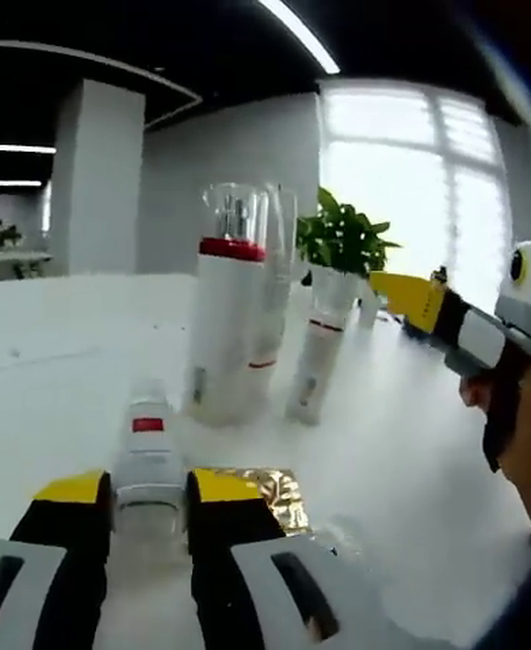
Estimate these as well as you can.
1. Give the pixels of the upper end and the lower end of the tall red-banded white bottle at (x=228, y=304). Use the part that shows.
(x=240, y=184) and (x=205, y=424)
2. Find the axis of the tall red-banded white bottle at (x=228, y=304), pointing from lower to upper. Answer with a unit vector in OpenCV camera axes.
(0.19, -0.97, -0.14)
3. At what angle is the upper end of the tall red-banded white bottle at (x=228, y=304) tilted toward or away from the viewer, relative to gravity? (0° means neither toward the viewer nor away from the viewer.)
6 degrees away.
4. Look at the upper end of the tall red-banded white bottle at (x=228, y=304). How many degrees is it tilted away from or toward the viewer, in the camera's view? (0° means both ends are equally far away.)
7 degrees toward.
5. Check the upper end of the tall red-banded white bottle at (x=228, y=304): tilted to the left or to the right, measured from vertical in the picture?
Right.
